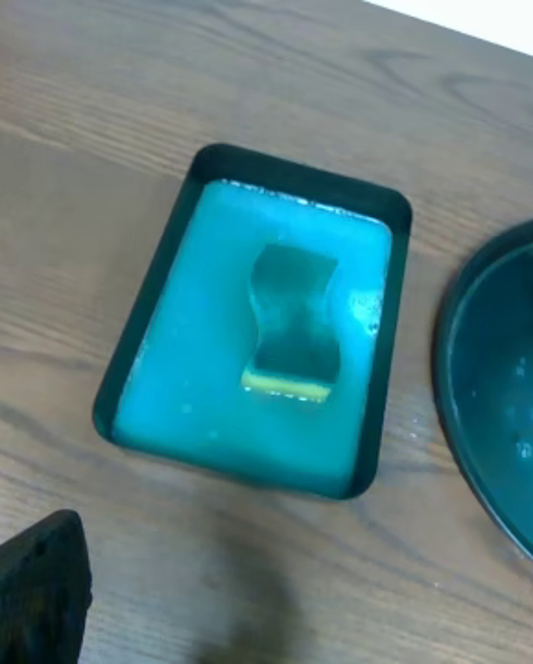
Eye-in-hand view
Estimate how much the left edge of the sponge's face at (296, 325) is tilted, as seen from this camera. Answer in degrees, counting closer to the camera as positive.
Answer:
8
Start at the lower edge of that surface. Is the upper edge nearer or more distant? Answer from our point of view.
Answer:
more distant
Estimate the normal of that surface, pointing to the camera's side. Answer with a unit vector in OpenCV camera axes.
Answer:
(0.08, -0.47, -0.88)
